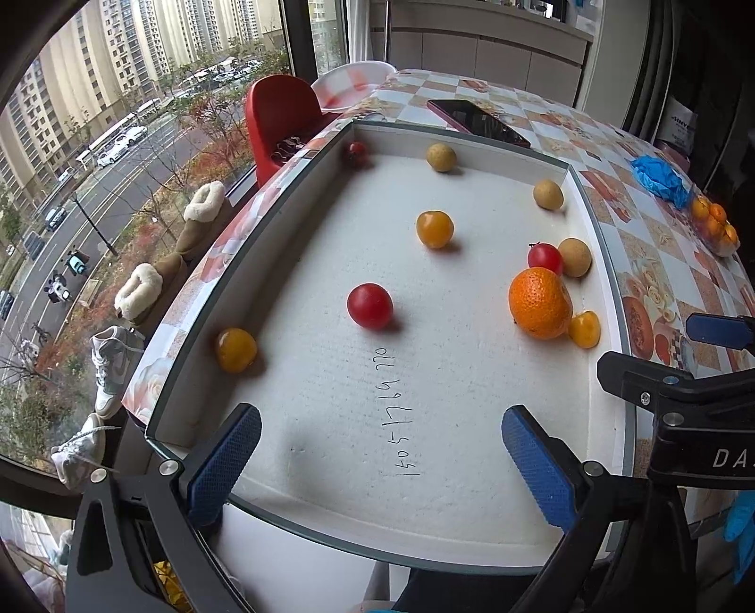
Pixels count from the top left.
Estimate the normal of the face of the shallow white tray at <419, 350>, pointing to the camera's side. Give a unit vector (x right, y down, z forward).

[-0.03, -0.54, -0.84]

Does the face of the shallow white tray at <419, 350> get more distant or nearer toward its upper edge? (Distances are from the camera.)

More distant.

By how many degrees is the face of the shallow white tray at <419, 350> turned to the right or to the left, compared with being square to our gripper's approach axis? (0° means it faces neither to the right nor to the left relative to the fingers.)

3 deg left.

